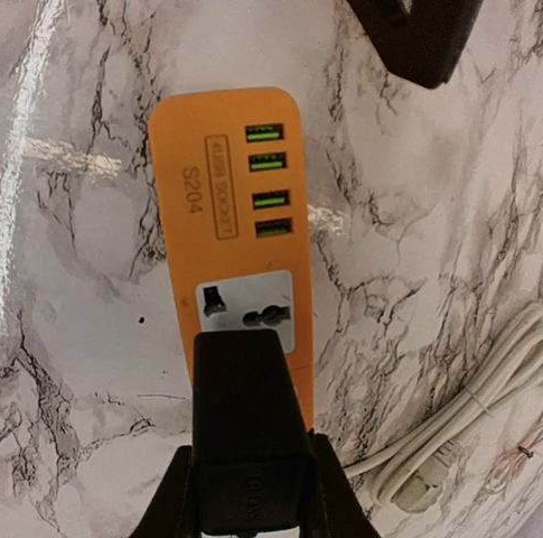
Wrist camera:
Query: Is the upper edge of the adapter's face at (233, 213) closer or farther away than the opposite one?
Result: closer
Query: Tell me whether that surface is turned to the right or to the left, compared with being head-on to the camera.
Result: right
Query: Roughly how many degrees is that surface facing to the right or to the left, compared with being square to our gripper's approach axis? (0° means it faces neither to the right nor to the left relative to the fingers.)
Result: right by 12°
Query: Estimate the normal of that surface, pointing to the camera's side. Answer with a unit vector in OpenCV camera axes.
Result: [0.29, 0.31, -0.91]
